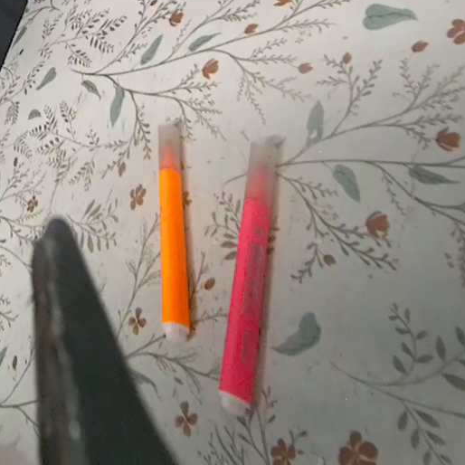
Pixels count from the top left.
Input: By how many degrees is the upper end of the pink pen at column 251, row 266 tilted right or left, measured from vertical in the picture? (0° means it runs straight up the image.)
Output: Right by 6°
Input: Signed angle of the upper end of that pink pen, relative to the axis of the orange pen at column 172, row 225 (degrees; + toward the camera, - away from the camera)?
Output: 10
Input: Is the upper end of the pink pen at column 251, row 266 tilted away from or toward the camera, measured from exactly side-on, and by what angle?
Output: Away from the camera by 16°
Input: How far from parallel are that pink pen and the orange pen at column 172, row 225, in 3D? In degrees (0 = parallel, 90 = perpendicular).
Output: 18°
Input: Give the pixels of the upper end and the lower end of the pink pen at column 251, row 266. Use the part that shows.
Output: column 265, row 137 and column 235, row 416
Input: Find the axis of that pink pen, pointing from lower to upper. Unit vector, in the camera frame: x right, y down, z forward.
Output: x=0.21, y=-0.93, z=0.30
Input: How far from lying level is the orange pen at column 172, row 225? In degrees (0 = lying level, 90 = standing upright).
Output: 1°
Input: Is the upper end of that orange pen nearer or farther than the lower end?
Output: Farther
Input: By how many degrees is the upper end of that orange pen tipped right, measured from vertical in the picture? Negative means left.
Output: -3
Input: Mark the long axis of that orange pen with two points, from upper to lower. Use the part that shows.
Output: column 168, row 123 and column 177, row 341
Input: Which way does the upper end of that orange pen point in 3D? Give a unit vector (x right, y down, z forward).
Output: x=-0.05, y=-0.88, z=0.47
